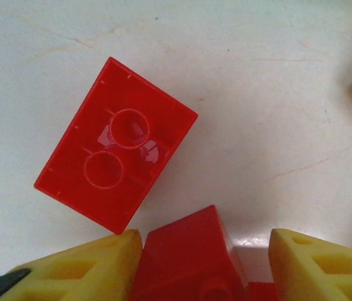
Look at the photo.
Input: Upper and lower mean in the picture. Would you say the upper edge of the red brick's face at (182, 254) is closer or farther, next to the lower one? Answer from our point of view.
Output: Farther.
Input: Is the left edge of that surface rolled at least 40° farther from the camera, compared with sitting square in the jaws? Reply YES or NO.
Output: NO
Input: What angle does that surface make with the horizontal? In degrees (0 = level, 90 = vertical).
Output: 89°.
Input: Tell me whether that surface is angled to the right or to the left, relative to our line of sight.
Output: To the left.
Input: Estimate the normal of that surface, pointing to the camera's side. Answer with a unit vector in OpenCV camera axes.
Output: x=-0.41, y=-0.90, z=-0.14
